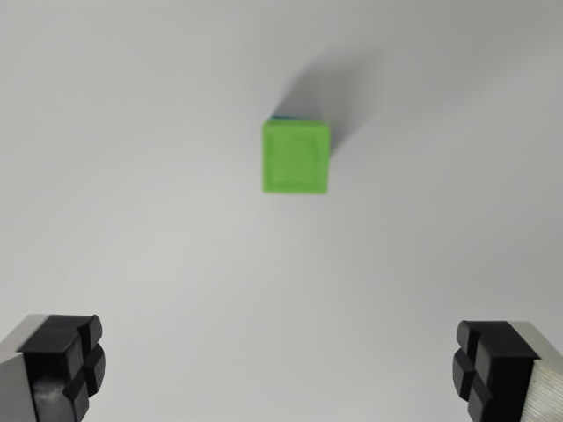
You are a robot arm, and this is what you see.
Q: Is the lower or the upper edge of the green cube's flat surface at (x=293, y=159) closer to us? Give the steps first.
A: Normal (right, down, forward): [-0.01, 0.28, -0.96]
Result: the upper edge
